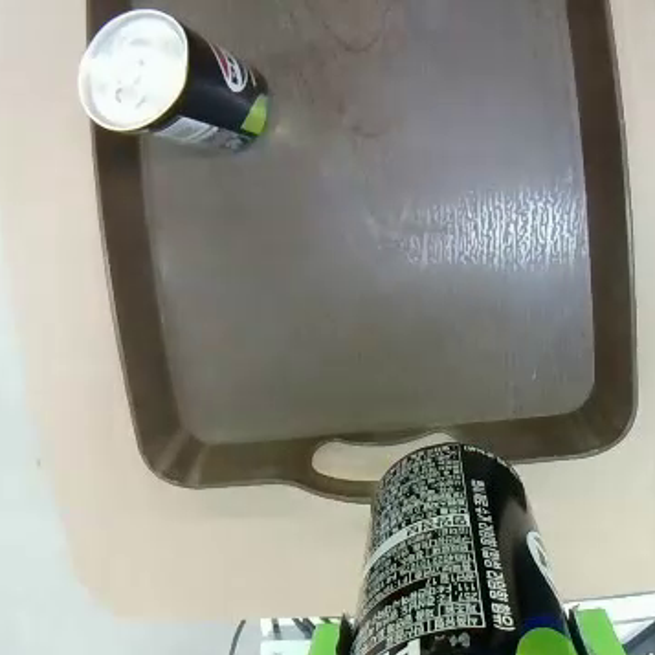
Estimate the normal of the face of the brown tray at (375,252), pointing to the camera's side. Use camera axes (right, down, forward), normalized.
x=-0.17, y=0.15, z=-0.97

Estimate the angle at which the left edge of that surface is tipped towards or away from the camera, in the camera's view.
6° away

